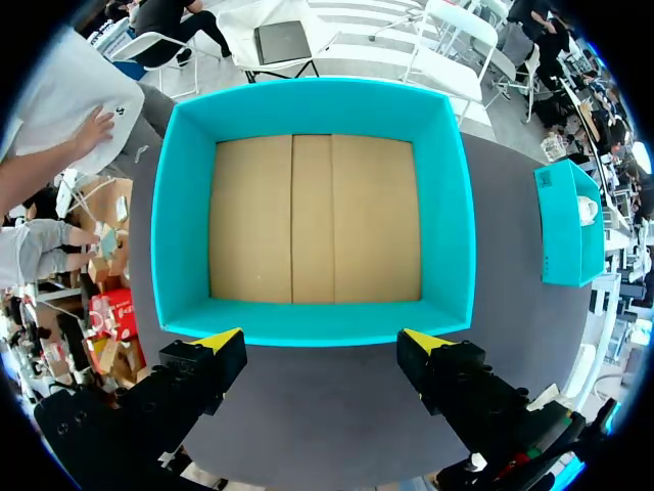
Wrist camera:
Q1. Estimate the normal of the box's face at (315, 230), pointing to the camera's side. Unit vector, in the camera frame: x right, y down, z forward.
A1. (0.03, -0.02, -1.00)

